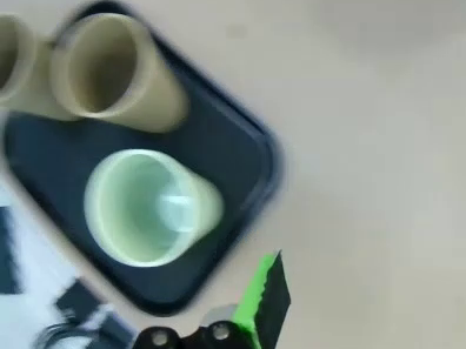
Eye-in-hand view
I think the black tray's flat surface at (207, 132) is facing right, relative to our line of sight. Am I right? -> nope
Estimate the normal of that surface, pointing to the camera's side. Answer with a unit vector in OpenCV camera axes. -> [-0.16, -0.04, -0.99]
